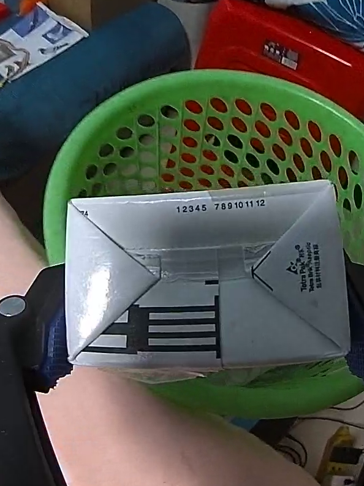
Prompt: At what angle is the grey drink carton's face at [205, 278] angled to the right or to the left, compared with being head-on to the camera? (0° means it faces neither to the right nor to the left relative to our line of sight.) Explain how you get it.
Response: Normal (right, down, forward): (-0.14, -0.08, -0.99)
Result: left by 5 deg

